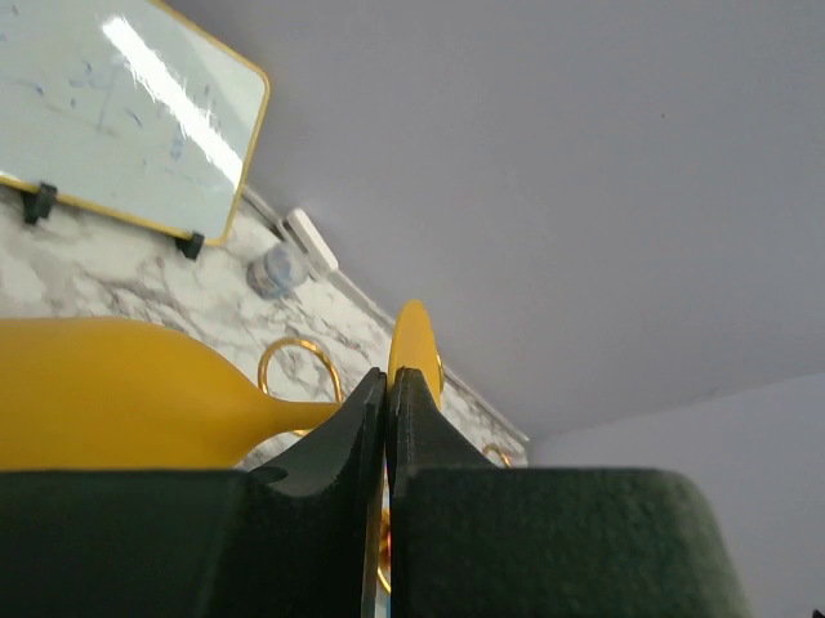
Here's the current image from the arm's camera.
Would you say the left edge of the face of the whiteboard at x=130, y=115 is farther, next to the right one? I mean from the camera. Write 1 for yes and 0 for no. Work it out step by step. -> Normal (right, down, forward): x=0.78, y=0.20, z=-0.60
Result: 0
